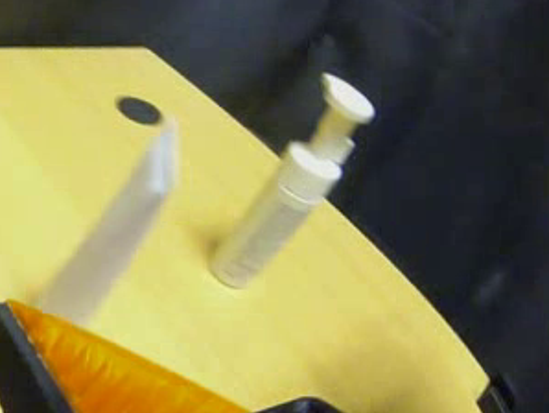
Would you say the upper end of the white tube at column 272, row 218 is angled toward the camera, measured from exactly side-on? Yes
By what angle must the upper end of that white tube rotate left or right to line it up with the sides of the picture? Turn it left by 38 degrees
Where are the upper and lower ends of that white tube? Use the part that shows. column 320, row 153 and column 219, row 280
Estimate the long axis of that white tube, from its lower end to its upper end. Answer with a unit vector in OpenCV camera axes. (0.51, -0.71, -0.49)
